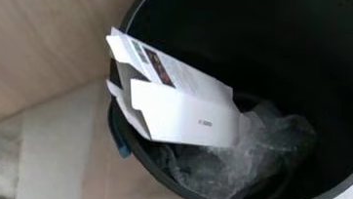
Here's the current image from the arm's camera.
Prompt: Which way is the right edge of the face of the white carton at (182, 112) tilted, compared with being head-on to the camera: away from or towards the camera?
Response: Away

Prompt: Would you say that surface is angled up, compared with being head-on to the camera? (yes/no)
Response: No

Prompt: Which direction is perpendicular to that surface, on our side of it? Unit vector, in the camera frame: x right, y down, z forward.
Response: x=0.83, y=0.10, z=-0.56

